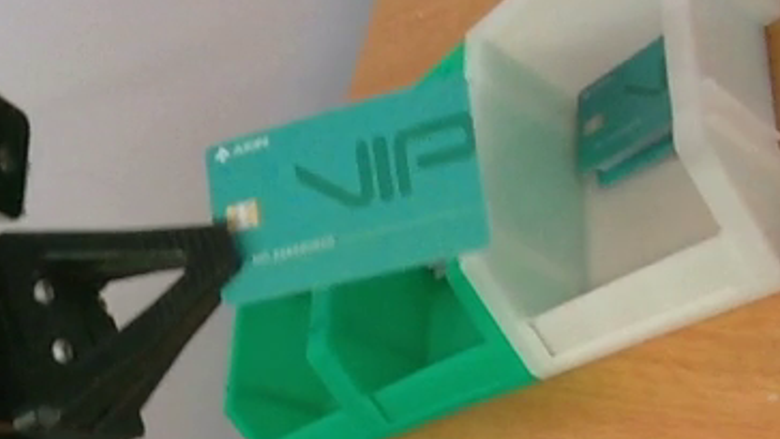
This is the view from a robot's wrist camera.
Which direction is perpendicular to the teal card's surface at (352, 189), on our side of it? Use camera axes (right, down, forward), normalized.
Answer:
(-0.20, -0.25, -0.95)
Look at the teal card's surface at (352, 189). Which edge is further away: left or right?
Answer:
The left edge
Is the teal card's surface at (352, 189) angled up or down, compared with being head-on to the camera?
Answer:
Up
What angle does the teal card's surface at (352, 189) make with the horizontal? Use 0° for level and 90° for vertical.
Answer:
44°
